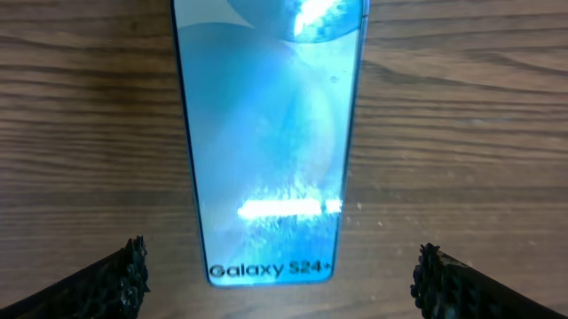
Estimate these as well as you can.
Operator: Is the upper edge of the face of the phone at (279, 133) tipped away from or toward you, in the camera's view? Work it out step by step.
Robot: Normal (right, down, forward): (0.08, 0.43, -0.90)
Result: toward me
